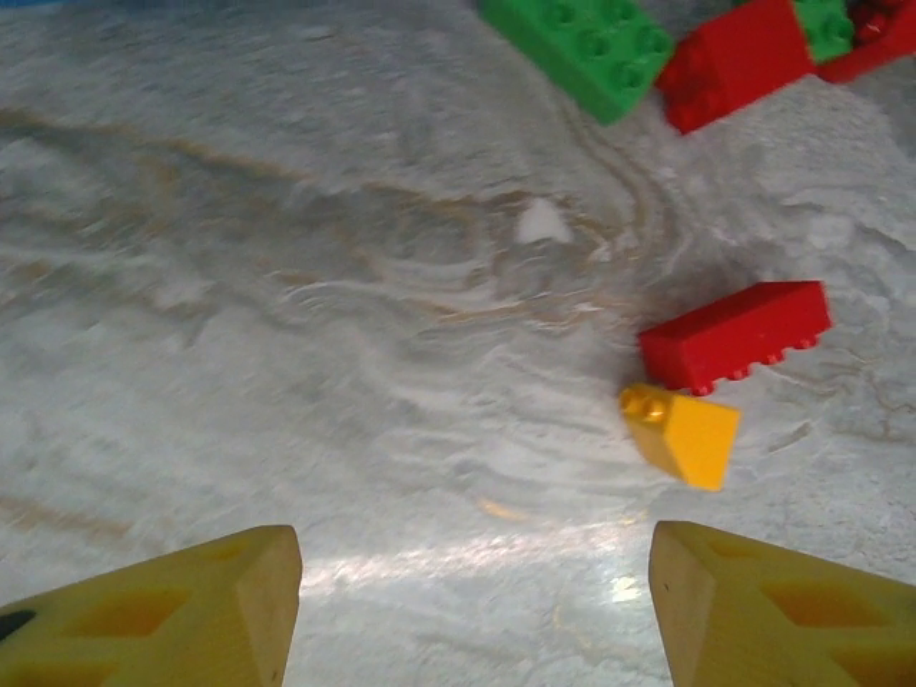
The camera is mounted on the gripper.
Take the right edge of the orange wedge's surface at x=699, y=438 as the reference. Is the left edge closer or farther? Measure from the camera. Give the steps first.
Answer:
Normal (right, down, forward): (0.18, 0.10, -0.98)
Result: Closer
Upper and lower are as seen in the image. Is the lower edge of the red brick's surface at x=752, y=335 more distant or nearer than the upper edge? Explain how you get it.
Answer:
Normal (right, down, forward): (0.21, 0.13, -0.97)
Result: More distant
